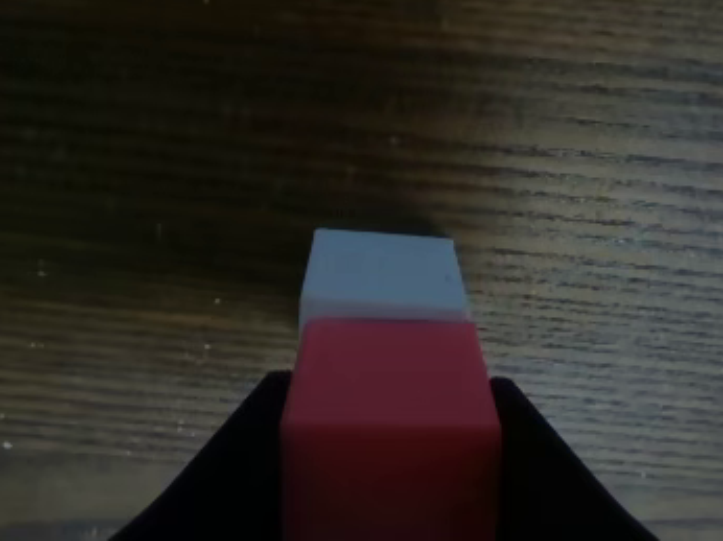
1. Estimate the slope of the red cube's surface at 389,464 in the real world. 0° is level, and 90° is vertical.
6 deg.
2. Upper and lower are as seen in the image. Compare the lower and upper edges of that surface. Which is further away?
Lower.
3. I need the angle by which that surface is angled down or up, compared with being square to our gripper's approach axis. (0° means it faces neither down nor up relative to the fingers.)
Up by 16 deg.
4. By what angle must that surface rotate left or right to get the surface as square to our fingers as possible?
Turn it left by 5 deg.
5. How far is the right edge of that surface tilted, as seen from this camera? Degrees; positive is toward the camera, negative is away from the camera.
-2
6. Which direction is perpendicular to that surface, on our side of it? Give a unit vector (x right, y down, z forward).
[-0.01, 0.33, -0.94]
